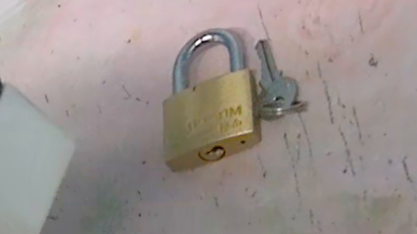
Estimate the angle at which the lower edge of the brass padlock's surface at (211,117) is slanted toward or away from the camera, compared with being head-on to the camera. 35 degrees toward the camera
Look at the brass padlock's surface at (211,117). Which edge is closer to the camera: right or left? the right edge
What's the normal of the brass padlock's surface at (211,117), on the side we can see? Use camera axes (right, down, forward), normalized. x=-0.41, y=-0.52, z=-0.74
